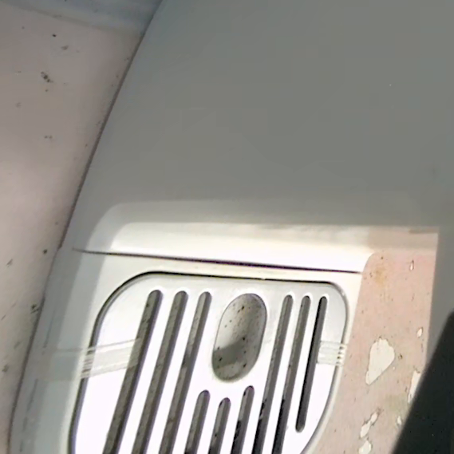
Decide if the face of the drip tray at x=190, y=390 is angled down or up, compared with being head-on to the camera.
down
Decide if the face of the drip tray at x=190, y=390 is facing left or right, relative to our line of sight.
right
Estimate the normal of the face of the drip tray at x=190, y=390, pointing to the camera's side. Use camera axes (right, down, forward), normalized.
(0.46, 0.11, -0.88)
